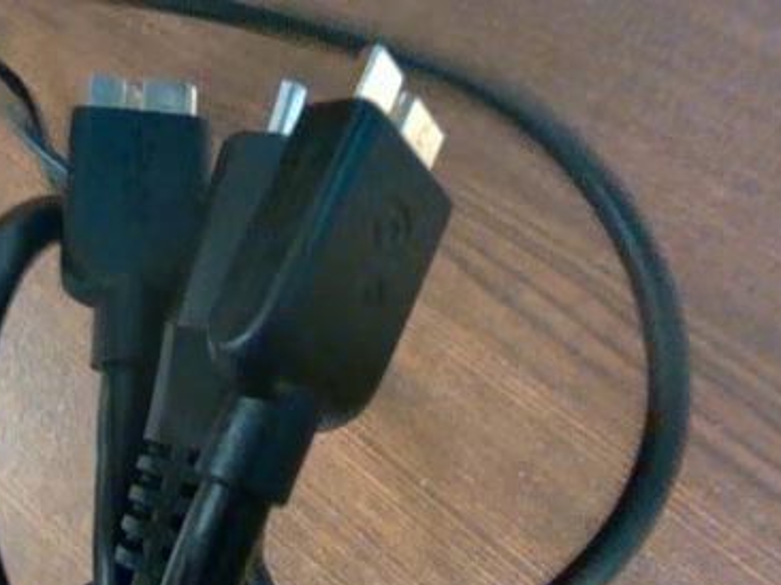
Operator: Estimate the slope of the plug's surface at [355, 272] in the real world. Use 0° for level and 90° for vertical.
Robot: 45 degrees
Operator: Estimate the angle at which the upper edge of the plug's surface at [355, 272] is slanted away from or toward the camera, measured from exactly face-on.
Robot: toward the camera by 1 degree
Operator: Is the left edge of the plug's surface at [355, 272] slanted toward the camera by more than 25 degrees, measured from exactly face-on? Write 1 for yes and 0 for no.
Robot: 1
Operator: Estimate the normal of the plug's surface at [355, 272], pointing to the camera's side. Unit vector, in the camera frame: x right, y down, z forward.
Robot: x=0.71, y=0.04, z=-0.70
